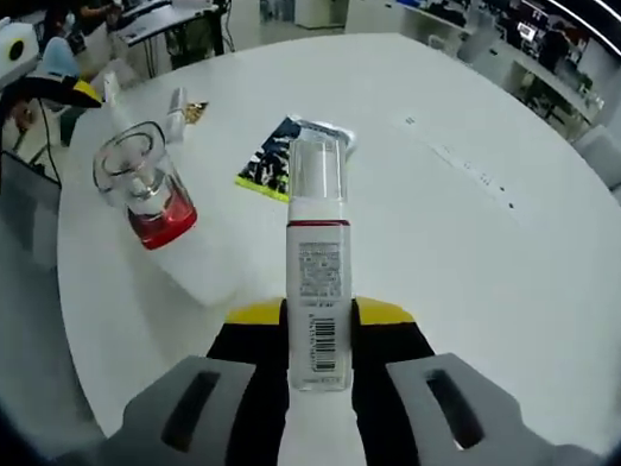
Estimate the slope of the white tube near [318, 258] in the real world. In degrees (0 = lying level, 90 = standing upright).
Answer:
22 degrees.
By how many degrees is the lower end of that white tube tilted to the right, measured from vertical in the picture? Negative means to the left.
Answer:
1
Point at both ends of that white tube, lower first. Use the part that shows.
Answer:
[322, 392] and [316, 121]
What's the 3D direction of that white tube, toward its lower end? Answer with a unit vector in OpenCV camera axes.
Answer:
(0.01, 0.99, -0.13)
